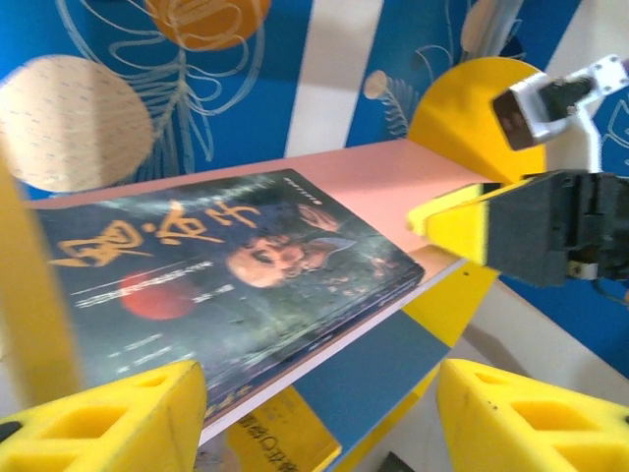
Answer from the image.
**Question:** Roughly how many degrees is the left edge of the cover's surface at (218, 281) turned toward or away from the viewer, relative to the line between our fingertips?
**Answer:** Toward the viewer by 16 degrees.

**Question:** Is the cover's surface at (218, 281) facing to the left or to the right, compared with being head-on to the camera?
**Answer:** To the right.

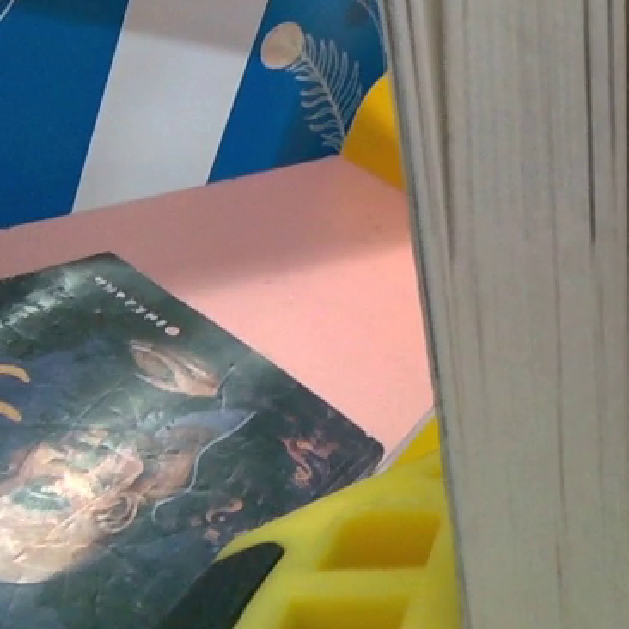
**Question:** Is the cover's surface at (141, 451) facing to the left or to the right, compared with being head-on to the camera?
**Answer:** To the right.

